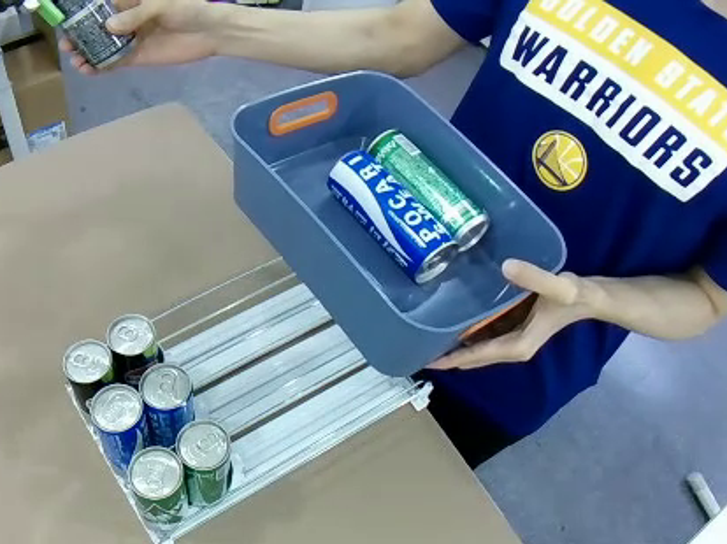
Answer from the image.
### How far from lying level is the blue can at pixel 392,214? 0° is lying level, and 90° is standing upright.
0 degrees

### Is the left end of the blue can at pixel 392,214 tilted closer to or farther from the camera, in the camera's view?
Farther from the camera

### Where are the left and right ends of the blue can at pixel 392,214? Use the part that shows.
336,164 and 446,267

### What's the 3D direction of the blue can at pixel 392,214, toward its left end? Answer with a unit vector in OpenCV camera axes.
(-0.66, -0.67, 0.35)

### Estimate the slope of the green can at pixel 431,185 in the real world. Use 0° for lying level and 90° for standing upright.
3 degrees

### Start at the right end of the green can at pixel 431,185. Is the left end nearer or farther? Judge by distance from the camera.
Farther

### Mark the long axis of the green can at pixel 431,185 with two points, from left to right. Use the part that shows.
378,135 and 482,237

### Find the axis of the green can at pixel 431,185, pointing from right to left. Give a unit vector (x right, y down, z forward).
(-0.63, -0.70, 0.32)

